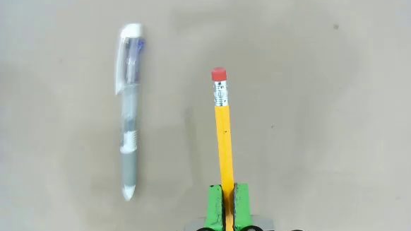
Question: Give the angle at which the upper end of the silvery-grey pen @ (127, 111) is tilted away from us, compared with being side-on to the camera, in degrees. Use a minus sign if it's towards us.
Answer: -22

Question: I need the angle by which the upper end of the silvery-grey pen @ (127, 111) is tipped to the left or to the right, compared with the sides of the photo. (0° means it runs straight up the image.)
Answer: 1 deg left

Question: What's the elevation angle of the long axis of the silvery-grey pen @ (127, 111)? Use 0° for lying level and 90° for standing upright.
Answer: 3 deg

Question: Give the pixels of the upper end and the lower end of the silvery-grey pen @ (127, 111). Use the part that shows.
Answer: (129, 23) and (132, 200)

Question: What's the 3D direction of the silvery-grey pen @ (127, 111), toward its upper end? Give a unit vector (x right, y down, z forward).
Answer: (0.09, -0.93, -0.34)

